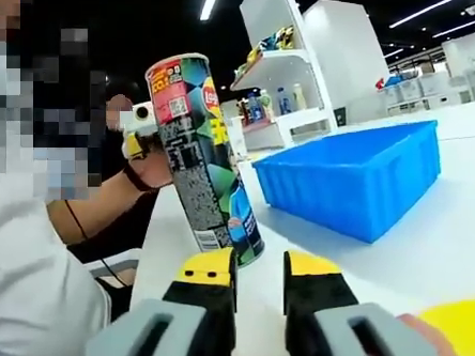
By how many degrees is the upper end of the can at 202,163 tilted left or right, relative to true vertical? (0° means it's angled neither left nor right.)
left by 1 degree
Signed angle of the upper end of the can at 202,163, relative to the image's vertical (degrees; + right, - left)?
-18
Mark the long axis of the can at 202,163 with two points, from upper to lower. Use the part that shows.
173,56 and 241,266
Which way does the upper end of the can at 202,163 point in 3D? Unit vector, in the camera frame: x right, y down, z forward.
(-0.31, -0.94, -0.18)
